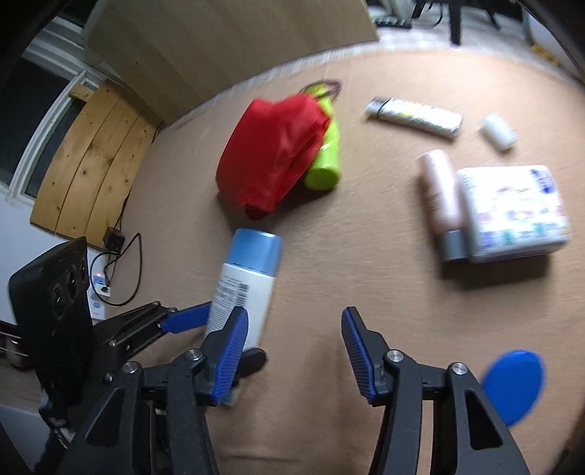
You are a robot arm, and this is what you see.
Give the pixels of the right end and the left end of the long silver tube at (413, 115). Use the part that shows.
(460, 129) and (365, 106)
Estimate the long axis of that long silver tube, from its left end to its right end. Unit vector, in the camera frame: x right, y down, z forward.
[0.70, 0.40, -0.59]
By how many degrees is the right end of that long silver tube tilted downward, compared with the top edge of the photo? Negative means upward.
14
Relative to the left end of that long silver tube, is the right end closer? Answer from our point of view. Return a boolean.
true
